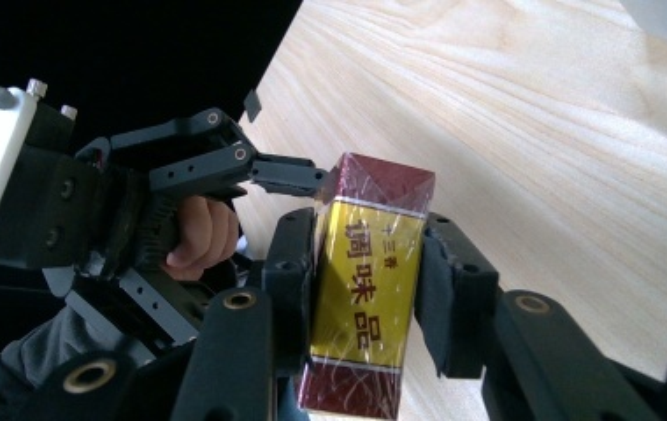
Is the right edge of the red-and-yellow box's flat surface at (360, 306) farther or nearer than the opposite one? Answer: Farther
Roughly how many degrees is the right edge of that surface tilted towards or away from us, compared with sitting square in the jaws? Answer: 4° away from us
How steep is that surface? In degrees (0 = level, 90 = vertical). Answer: 56°
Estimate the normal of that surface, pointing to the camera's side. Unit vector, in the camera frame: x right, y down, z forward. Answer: x=0.11, y=-0.16, z=-0.98
